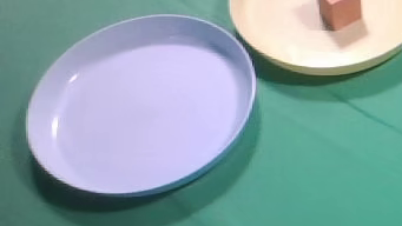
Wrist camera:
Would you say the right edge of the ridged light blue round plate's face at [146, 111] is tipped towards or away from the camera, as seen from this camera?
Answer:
Towards.
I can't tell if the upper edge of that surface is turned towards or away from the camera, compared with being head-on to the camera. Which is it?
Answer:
Away.
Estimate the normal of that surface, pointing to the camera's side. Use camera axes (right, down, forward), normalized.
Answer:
x=-0.31, y=-0.60, z=-0.74
